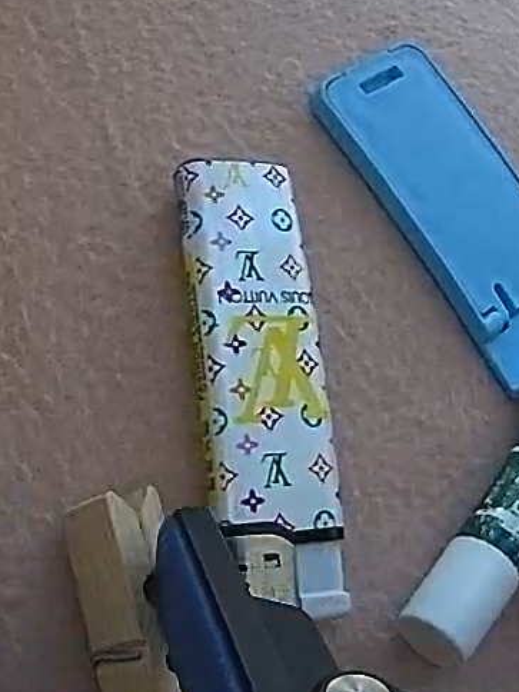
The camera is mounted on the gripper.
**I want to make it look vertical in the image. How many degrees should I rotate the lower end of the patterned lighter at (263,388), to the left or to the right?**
Turn it left by 9°.

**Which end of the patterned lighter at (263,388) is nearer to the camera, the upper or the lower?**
Lower.

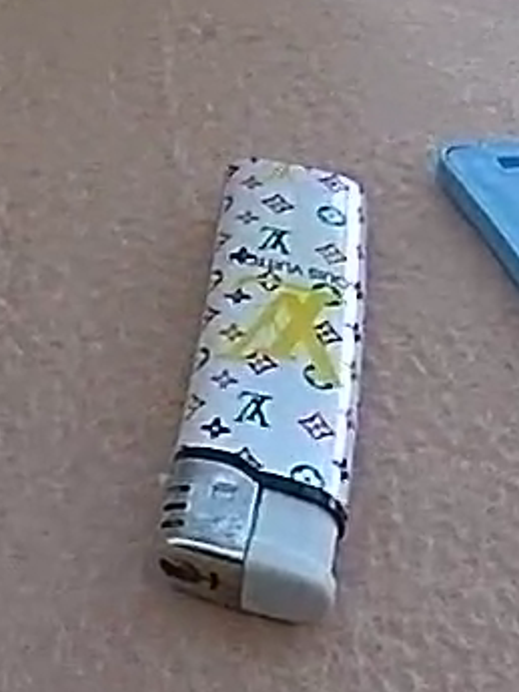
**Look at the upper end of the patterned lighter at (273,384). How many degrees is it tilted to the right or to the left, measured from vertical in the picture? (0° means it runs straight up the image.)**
Right by 6°.

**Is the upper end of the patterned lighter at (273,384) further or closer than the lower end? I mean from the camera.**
Further.

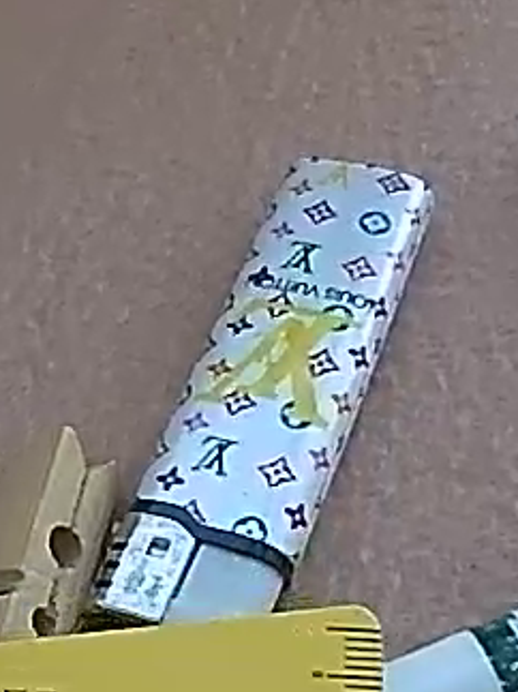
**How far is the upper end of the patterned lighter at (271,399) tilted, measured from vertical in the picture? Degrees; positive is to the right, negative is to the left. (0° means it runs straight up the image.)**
22

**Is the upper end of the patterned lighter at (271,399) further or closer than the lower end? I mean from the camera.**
Further.

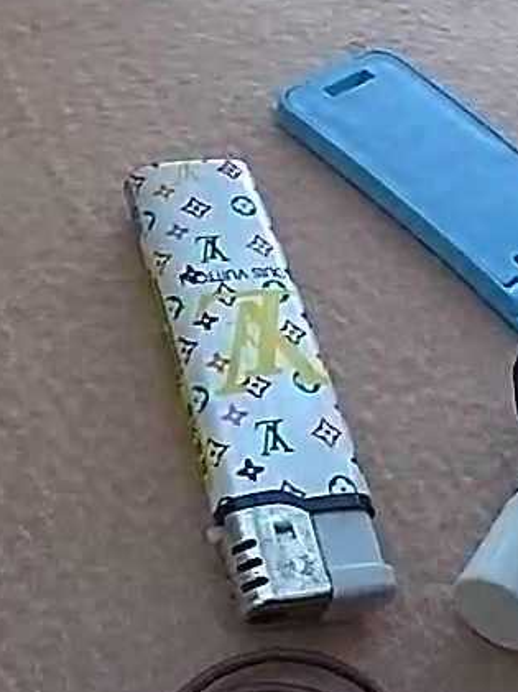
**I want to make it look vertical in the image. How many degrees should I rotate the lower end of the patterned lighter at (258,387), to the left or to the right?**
Turn it left by 18°.

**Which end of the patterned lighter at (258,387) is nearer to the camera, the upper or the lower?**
Lower.

